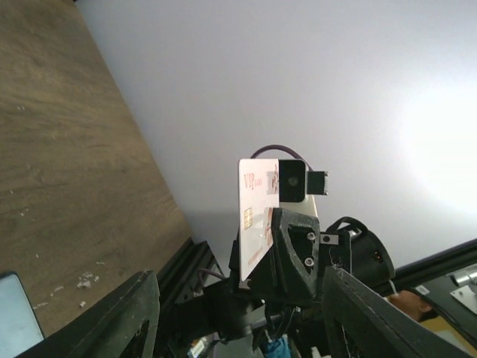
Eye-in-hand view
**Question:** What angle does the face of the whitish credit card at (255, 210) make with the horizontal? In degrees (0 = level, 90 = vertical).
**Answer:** 27 degrees.

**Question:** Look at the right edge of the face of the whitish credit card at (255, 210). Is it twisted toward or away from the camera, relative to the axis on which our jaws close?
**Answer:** Away.

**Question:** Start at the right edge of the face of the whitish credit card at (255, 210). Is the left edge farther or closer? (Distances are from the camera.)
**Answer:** Closer.

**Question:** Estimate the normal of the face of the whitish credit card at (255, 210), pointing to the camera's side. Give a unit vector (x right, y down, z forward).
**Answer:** x=0.94, y=0.01, z=-0.34

